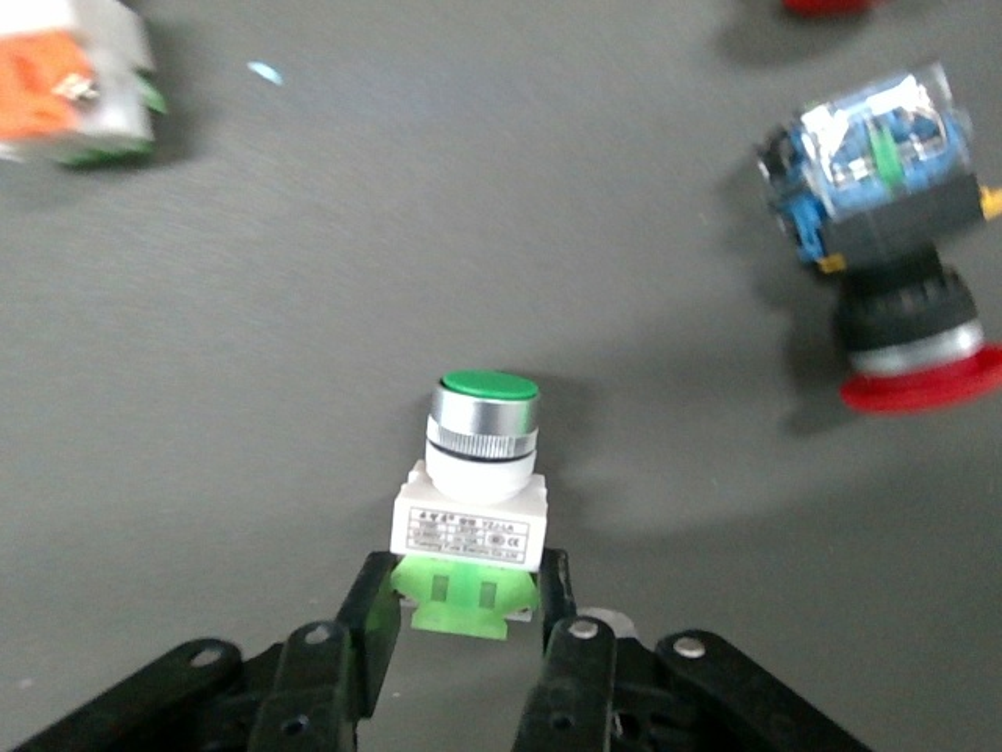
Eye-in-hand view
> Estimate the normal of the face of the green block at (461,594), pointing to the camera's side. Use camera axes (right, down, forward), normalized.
(-0.06, 0.17, -0.98)
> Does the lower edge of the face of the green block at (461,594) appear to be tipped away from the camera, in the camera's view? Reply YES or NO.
YES
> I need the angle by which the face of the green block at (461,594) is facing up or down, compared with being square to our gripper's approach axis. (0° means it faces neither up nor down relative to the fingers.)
down by 5°
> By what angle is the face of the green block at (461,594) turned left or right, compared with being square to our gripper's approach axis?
left by 3°
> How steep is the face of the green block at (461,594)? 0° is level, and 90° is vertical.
2°
